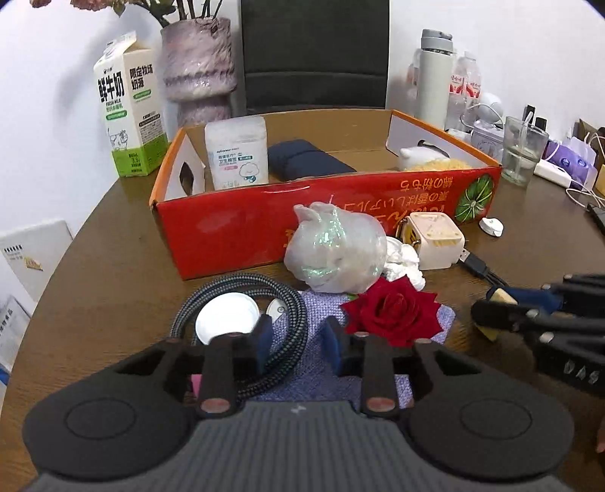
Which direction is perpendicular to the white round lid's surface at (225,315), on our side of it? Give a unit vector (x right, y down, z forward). (-0.13, -0.75, -0.65)
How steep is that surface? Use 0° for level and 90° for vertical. 8 degrees
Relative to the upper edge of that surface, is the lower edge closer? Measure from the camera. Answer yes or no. Yes
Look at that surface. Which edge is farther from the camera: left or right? Left
